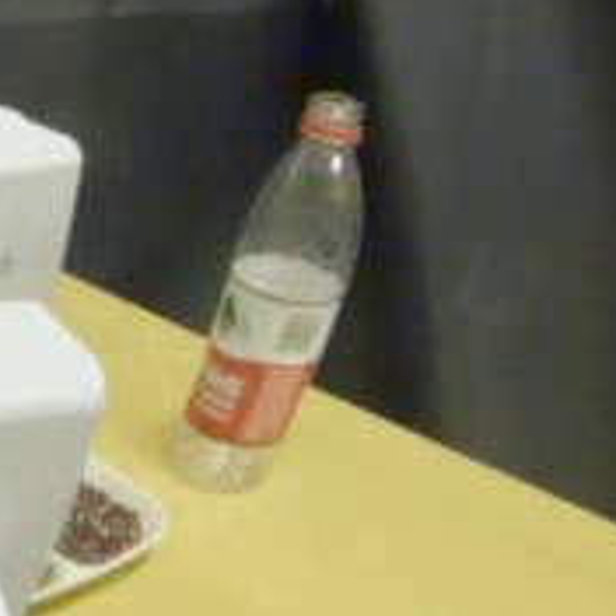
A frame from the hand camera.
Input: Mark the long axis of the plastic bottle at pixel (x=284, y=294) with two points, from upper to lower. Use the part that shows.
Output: (x=337, y=93) and (x=206, y=488)
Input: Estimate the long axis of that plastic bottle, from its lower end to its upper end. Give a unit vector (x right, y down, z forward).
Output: x=0.28, y=-0.92, z=-0.28
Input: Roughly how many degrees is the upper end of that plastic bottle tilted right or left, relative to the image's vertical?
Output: 18 degrees right
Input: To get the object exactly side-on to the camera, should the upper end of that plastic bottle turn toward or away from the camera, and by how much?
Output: turn it 17 degrees away from the camera
